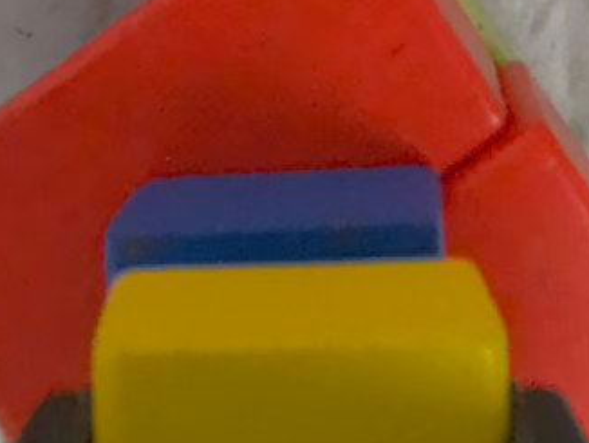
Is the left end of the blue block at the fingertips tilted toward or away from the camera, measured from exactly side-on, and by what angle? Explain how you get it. Ends: left x=105, y=228; right x=443, y=211
Axis, right to left (right, down, forward): (-1.00, 0.04, 0.08)
Result: away from the camera by 5 degrees
